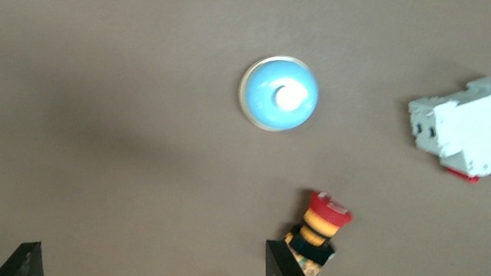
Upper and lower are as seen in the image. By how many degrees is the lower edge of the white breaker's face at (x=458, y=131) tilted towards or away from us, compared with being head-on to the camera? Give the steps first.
Normal (right, down, forward): x=0.14, y=0.22, z=-0.97
Result: 13 deg away.
